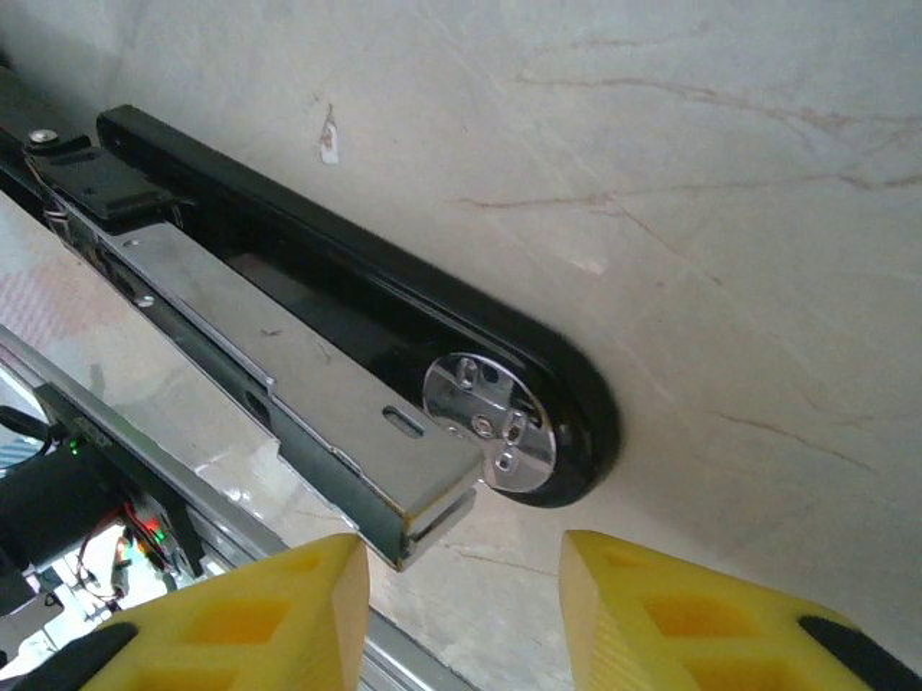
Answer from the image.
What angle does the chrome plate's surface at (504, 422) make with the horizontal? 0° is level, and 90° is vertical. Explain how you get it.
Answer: Normal (right, down, forward): (-0.60, 0.43, -0.67)
Up: (-0.61, 0.44, -0.66)
Result: 1 degree.
